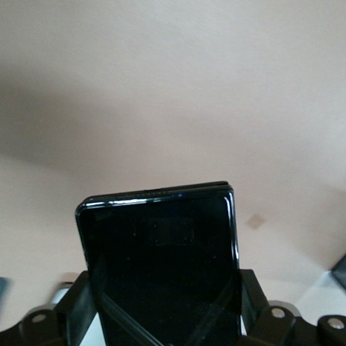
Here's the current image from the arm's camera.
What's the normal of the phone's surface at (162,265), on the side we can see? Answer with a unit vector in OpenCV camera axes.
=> [-0.04, 0.21, -0.98]
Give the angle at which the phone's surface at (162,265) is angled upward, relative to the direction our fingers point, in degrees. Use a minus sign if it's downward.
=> -7
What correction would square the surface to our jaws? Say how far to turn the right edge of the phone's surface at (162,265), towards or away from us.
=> Turn it towards us by 1 deg
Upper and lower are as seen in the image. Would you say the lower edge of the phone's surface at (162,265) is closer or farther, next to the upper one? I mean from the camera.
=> Farther
